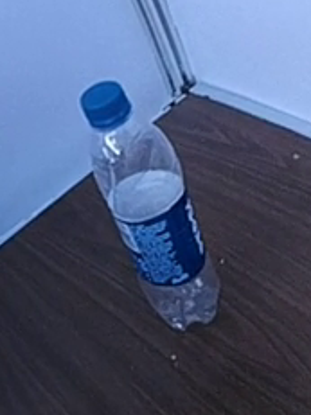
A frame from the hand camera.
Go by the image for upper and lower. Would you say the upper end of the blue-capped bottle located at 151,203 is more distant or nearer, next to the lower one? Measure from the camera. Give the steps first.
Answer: Ends: upper 99,83; lower 198,325
Axis, lower to upper (right, down, forward): x=-0.30, y=-0.74, z=-0.60
Result: nearer
